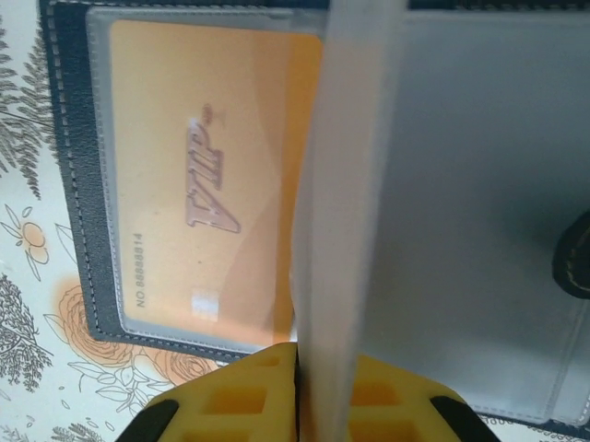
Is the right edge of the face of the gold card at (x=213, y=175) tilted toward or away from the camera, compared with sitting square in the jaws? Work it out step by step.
Normal (right, down, forward): [-0.20, 0.27, -0.94]
Line between the fingertips: [1.00, -0.02, -0.01]
Result: toward the camera
